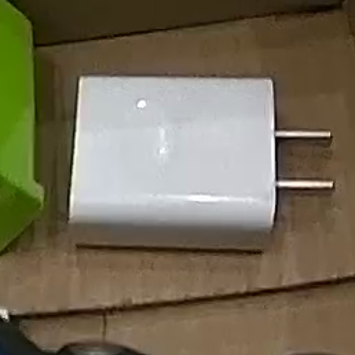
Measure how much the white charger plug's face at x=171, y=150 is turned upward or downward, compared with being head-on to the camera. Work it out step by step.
Normal (right, down, forward): (0.01, -0.41, -0.91)
Result: 26° up.
